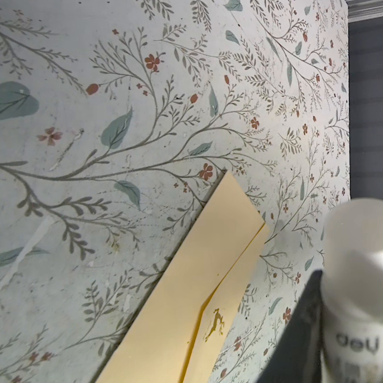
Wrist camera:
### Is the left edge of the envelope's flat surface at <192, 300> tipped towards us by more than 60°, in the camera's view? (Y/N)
N

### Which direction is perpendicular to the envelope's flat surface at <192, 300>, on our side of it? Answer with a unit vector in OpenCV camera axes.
[0.68, 0.06, -0.73]

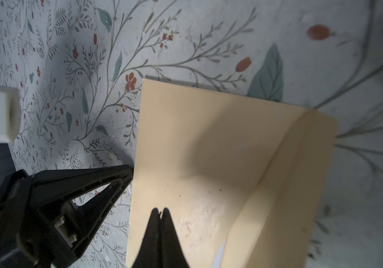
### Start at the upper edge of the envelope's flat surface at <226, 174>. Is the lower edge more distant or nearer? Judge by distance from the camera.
More distant.

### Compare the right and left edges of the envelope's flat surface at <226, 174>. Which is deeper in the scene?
Left.

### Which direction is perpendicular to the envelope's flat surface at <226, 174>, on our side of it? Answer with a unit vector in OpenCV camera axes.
[-0.40, 0.18, -0.90]

